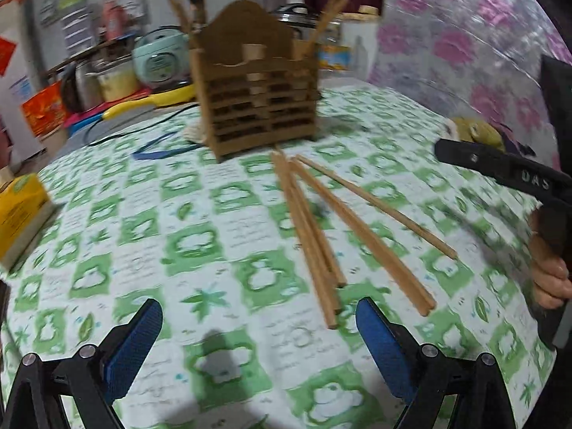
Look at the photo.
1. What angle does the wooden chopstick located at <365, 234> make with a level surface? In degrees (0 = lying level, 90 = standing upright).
1 degree
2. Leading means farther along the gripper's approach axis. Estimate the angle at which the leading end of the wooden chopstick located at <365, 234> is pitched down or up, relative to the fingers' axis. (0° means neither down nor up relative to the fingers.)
30 degrees up
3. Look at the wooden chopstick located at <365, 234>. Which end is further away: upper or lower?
Upper
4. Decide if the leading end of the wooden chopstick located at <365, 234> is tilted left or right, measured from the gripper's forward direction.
Left
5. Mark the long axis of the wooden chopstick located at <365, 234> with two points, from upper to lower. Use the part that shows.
<291, 162> and <431, 311>
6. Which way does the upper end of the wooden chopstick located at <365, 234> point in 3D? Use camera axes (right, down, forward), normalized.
x=-0.48, y=-0.60, z=0.64
